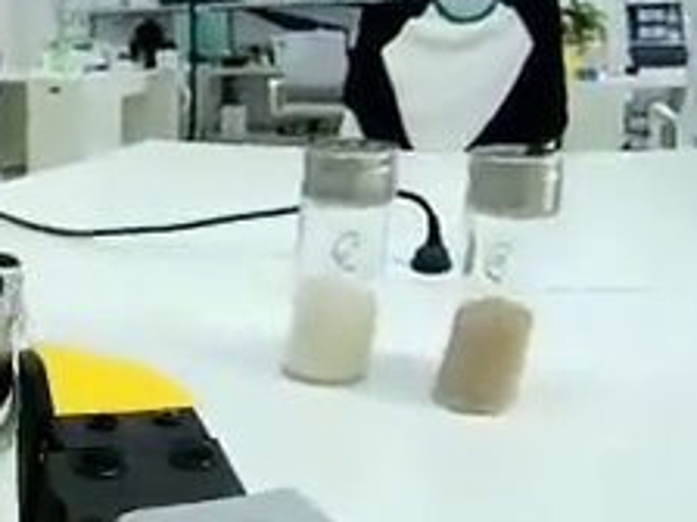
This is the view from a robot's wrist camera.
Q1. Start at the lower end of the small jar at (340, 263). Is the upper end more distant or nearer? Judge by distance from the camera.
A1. Nearer.

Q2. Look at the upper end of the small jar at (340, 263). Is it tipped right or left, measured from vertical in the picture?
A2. Right.

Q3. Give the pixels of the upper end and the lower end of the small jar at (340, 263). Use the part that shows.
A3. (354, 142) and (315, 383)

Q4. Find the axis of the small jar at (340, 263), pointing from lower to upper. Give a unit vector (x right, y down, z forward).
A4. [0.12, -0.95, -0.30]

